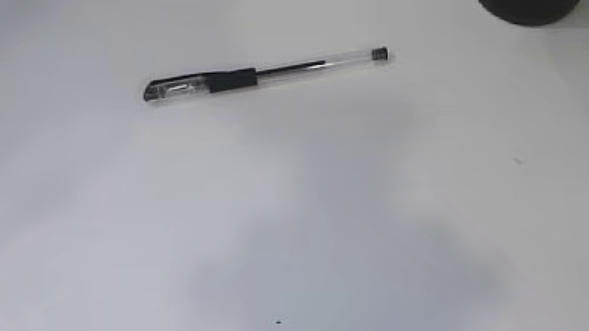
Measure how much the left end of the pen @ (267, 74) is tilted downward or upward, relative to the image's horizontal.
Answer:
9° down.
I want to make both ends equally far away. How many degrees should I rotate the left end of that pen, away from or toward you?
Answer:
Turn it 8° away from me.
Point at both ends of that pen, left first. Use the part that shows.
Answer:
(143, 94) and (389, 54)
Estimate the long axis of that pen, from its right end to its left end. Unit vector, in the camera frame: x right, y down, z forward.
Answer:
(-0.97, 0.18, -0.14)
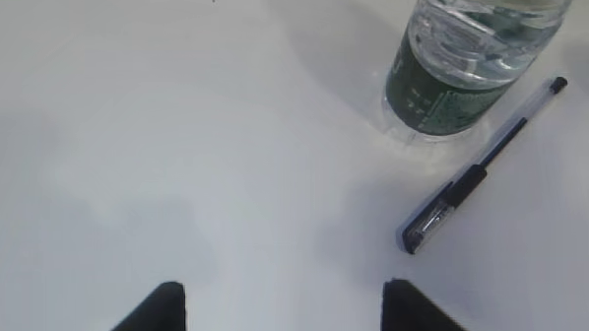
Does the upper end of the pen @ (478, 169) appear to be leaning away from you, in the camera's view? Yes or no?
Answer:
Yes.
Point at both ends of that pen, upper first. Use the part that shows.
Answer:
(562, 76) and (405, 250)
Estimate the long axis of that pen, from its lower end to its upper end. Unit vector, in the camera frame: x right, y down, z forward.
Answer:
(0.69, -0.67, 0.28)
